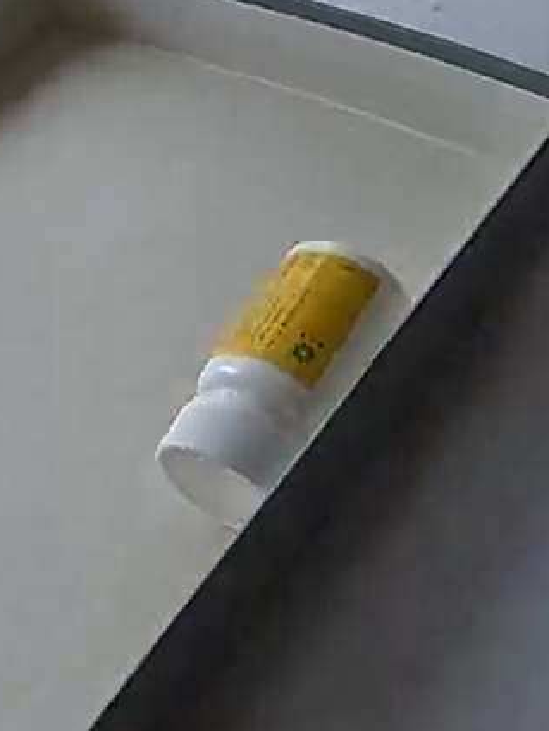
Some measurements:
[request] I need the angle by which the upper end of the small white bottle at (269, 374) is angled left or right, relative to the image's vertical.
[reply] 29 degrees right.
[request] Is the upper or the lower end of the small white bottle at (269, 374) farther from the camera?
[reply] The upper end.
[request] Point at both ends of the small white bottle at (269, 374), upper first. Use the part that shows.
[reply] (343, 243) and (195, 506)
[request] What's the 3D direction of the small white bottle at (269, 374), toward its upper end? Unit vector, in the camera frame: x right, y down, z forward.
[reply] (0.44, -0.79, 0.43)
